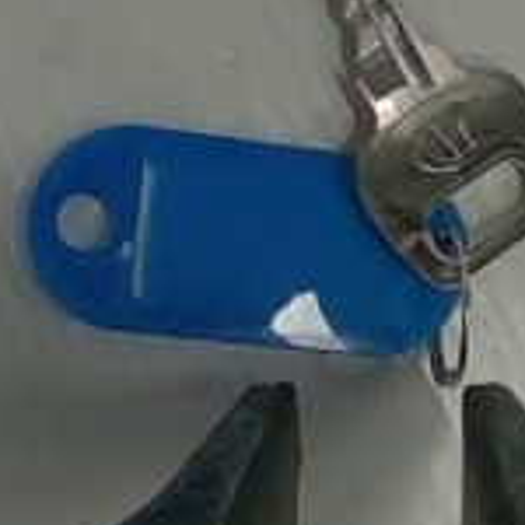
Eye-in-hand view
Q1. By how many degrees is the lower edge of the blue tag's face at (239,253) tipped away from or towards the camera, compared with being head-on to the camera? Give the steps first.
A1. Normal (right, down, forward): [0.21, -0.01, -0.98]
Result: 1 degree towards the camera.

